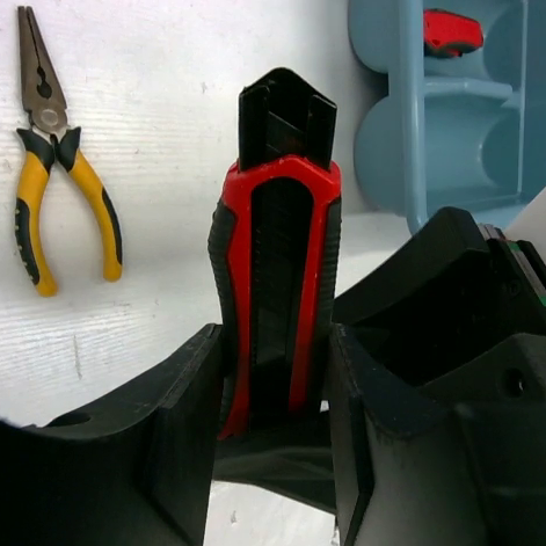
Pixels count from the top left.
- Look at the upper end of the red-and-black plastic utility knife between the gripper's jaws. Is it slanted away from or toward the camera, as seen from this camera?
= Toward the camera.
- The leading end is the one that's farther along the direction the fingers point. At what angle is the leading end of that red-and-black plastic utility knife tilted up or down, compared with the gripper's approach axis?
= Up by 70°.
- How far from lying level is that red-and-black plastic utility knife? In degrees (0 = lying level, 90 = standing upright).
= 18°.
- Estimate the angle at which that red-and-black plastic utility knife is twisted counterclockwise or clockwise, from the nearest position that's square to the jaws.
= Clockwise by 3°.
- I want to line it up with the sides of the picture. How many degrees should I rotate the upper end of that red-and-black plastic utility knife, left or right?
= Turn it left by 1°.
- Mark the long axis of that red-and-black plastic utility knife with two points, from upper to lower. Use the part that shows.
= 283,68 and 274,439
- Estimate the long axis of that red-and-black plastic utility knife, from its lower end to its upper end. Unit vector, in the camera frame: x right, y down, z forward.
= (0.02, -0.87, -0.50)
